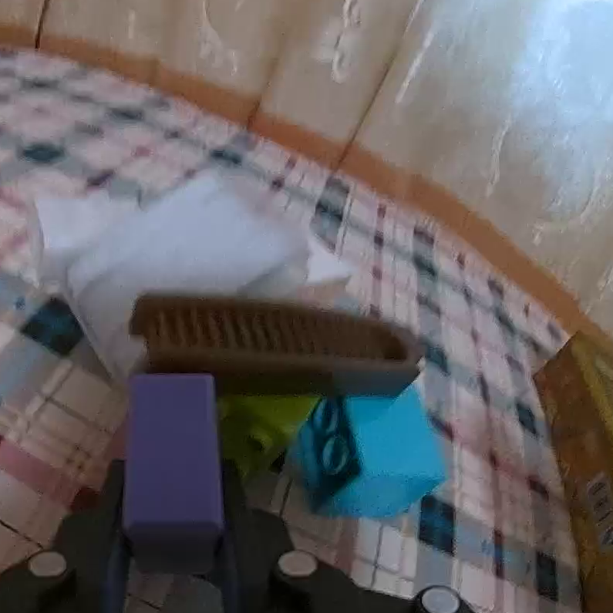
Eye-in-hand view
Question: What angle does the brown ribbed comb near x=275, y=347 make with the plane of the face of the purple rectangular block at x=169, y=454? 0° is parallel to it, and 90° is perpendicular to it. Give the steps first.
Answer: Ends: left x=129, y=330; right x=420, y=366
Axis, right to left (right, down, forward): (-0.83, -0.14, -0.53)
Other normal: (0.23, -0.70, -0.68)
Result: 16 degrees.

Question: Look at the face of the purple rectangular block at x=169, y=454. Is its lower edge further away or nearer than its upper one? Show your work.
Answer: Normal (right, down, forward): (0.23, -0.70, -0.68)
Result: Nearer.

